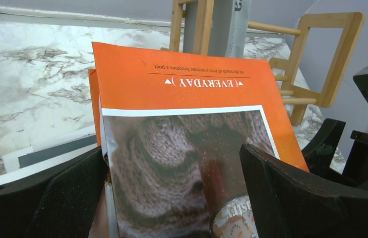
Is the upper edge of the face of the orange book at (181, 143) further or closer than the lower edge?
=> Further.
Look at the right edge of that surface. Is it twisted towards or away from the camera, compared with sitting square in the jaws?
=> Away.
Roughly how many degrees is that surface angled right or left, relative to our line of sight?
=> 27° right.
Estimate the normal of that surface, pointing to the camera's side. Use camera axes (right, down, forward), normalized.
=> (0.44, -0.35, -0.82)
